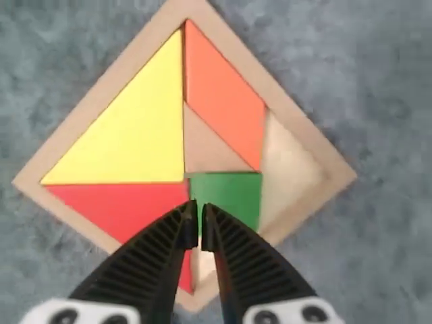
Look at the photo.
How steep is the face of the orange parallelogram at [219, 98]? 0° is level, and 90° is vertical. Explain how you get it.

Normal (right, down, forward): [0.13, 0.25, -0.96]
Up: [0.09, 0.31, -0.95]
Result: 5°

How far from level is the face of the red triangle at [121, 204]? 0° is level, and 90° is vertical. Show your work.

Normal (right, down, forward): [0.06, 0.31, -0.95]
Up: [0.09, 0.31, -0.95]
Result: 1°

